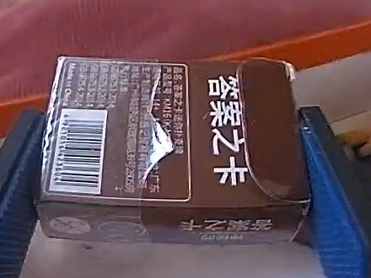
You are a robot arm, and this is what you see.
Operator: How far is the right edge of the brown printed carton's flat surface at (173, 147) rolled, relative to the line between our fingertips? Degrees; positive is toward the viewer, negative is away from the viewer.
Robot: -1
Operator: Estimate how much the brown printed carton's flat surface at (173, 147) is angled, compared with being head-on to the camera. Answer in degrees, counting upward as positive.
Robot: 30
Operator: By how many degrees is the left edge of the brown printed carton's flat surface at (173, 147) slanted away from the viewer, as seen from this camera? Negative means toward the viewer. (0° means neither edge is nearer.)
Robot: -2
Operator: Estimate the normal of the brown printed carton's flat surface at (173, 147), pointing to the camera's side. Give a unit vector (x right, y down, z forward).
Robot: [0.05, -0.51, -0.86]
